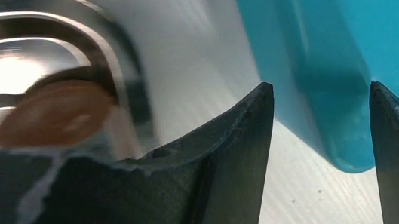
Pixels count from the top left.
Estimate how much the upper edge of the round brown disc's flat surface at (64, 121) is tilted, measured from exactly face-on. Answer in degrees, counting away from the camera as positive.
-30

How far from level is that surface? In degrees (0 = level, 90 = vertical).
10 deg

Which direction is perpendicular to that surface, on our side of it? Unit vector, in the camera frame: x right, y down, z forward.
(0.22, 0.49, -0.85)

